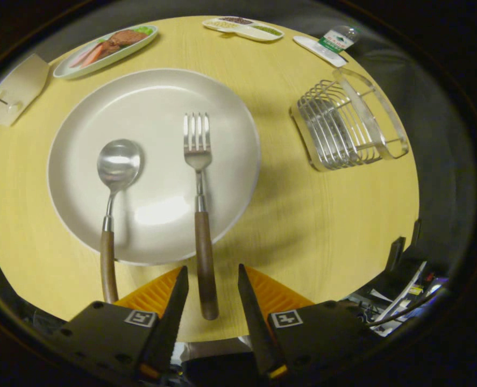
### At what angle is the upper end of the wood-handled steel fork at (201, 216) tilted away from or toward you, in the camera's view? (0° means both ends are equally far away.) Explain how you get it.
Ends: upper (197, 112); lower (212, 319)
Axis, lower to upper (right, down, forward): x=-0.12, y=-0.94, z=0.33
Result: 19° away.

